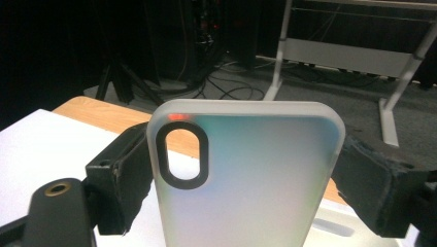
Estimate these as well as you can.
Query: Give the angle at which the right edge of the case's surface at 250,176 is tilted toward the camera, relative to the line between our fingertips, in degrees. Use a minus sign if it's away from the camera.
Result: -1
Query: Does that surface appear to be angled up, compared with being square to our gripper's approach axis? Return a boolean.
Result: false
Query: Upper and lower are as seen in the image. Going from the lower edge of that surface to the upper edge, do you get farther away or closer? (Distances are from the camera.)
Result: closer
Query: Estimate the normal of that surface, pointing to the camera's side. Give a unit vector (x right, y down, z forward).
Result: (0.01, 0.44, -0.90)
